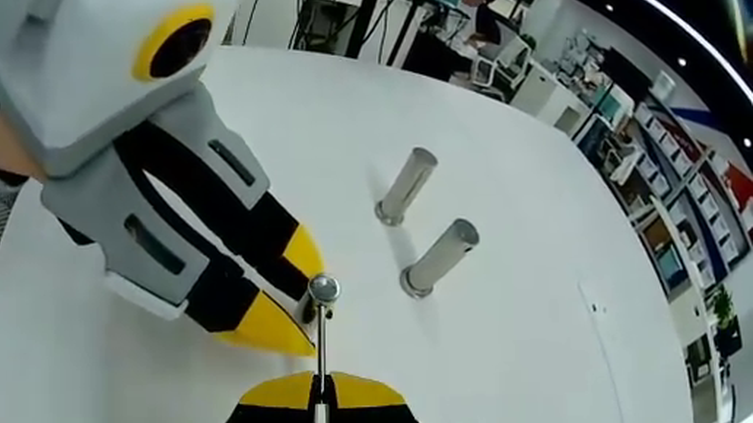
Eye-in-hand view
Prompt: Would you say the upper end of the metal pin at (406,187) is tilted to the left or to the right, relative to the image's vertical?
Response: right

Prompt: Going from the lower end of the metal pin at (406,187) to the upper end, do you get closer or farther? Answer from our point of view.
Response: closer

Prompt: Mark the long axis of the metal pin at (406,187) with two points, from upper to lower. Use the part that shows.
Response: (428,151) and (382,222)

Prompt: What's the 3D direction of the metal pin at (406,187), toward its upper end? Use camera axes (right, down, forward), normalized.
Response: (0.40, -0.64, -0.66)

